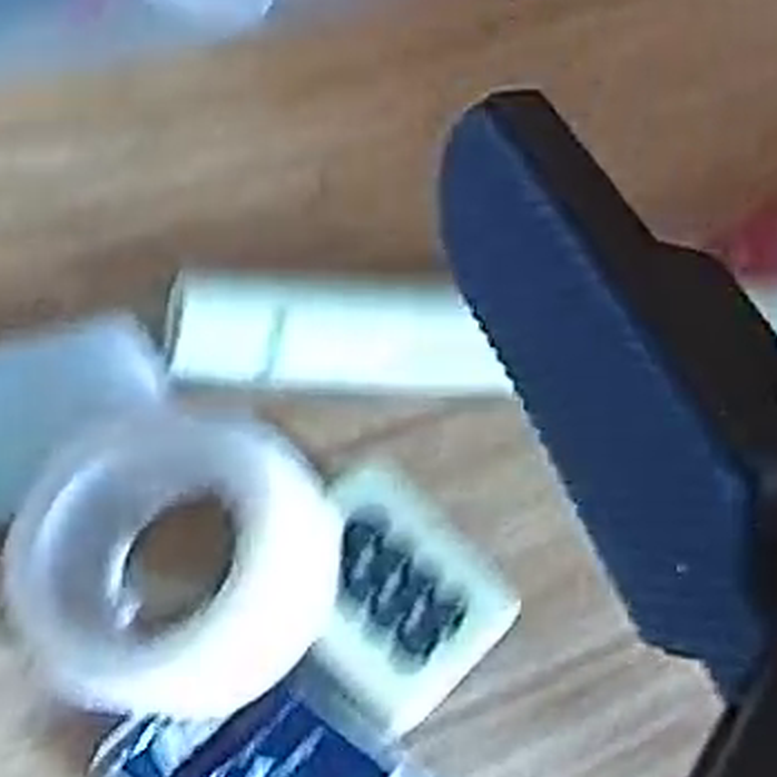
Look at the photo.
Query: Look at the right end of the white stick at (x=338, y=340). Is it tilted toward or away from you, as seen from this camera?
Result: away from me
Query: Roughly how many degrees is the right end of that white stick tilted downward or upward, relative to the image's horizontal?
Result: 3° downward
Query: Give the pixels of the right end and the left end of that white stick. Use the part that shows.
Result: (x=513, y=347) and (x=163, y=326)
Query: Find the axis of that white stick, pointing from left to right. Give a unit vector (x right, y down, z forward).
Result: (0.93, 0.07, 0.36)
